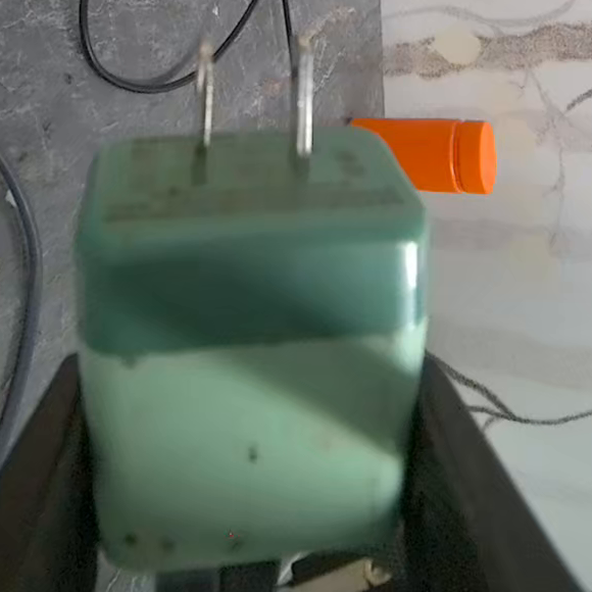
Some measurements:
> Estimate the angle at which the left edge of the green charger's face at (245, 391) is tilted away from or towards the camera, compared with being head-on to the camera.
Towards by 5 degrees.
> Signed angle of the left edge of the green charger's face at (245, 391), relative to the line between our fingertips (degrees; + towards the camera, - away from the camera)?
4
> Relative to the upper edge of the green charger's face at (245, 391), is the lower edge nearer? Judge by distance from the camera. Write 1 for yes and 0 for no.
0
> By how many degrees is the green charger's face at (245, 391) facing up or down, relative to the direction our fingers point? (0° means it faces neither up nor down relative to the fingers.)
Up by 15 degrees.
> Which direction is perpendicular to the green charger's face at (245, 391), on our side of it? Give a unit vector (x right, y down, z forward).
[0.14, 0.55, -0.82]
